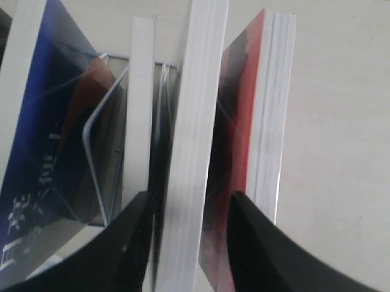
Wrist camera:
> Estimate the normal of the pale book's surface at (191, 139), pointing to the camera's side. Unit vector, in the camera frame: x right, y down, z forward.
[0.12, -0.04, -0.99]
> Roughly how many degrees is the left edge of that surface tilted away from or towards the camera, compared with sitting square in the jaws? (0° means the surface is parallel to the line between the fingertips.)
Towards the camera by 5°
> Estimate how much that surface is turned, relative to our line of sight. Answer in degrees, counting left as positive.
-6
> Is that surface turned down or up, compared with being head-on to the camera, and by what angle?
Up by 4°
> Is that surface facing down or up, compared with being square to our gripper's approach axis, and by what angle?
Up by 26°
